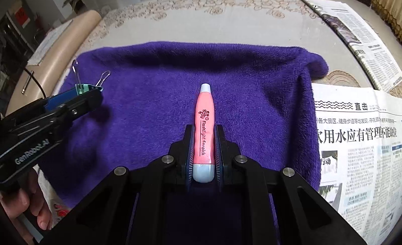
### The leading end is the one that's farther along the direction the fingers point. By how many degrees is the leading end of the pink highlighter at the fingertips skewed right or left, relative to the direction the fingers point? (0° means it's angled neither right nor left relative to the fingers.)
1 degree right

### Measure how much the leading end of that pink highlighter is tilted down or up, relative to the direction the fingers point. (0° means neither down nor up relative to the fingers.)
36 degrees up

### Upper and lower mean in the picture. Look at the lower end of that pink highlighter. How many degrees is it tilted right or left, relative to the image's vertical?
1 degree left

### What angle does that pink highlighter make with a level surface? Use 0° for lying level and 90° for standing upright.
6 degrees

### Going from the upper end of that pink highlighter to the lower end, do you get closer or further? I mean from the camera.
closer

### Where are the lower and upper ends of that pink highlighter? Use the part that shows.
(203, 182) and (205, 83)

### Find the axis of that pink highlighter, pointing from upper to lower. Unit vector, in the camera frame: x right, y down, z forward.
x=-0.03, y=0.89, z=-0.46

